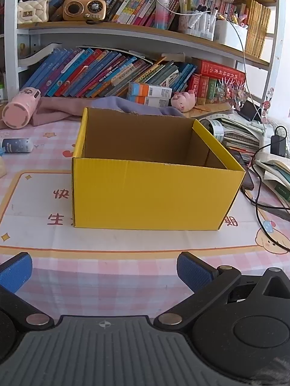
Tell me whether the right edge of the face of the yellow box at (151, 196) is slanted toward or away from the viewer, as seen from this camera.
away from the viewer
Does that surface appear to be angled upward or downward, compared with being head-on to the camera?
downward
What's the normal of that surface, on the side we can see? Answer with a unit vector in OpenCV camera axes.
[0.16, 0.62, -0.77]
